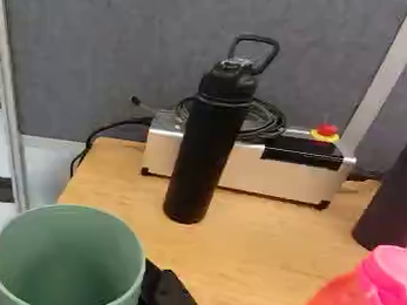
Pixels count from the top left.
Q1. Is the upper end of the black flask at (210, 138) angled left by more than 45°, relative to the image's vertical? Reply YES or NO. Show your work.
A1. Ends: upper (248, 34); lower (178, 222)
Result: NO

